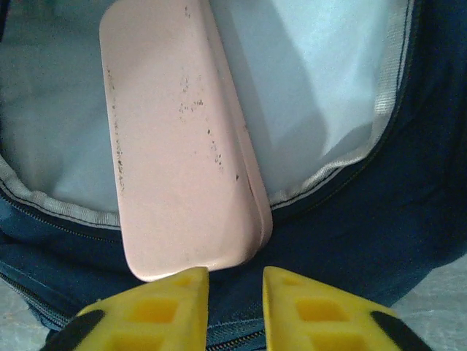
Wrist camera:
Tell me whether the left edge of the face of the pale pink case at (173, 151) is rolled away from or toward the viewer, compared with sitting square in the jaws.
Away

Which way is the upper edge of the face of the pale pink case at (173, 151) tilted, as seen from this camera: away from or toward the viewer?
Away

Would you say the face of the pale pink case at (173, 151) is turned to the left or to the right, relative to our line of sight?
Left

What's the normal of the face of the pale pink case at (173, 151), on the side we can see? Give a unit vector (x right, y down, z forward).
(-0.38, -0.11, -0.92)

